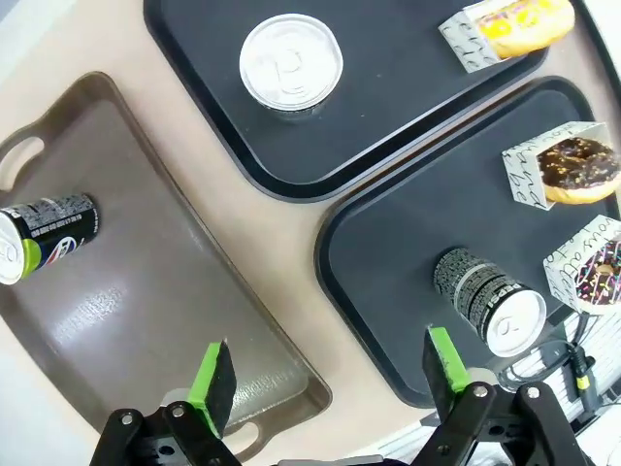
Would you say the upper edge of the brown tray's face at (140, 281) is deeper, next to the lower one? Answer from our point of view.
Nope.
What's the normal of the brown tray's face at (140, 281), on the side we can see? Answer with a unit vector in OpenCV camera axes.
x=0.05, y=0.24, z=-0.97
